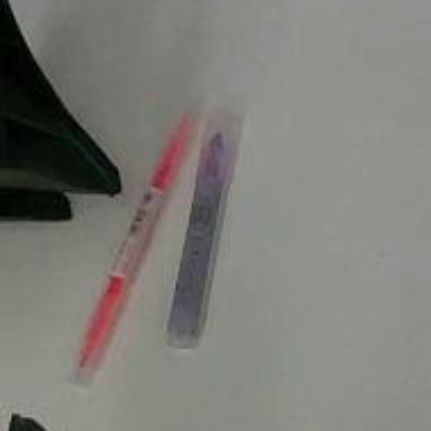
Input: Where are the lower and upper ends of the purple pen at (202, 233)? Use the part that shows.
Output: (181, 348) and (224, 114)
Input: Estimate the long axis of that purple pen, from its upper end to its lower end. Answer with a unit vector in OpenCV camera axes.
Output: [-0.13, 0.88, -0.46]
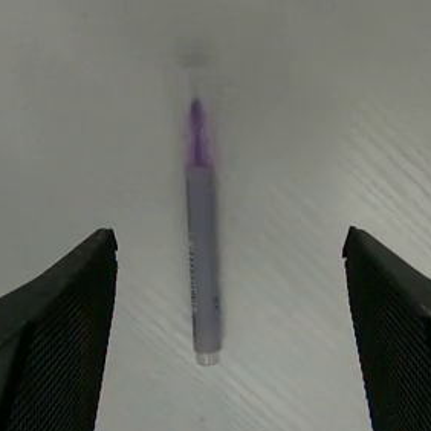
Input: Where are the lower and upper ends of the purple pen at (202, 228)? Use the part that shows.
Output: (207, 364) and (198, 98)
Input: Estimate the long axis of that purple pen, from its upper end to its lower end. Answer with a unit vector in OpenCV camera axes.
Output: [0.03, 0.98, 0.18]
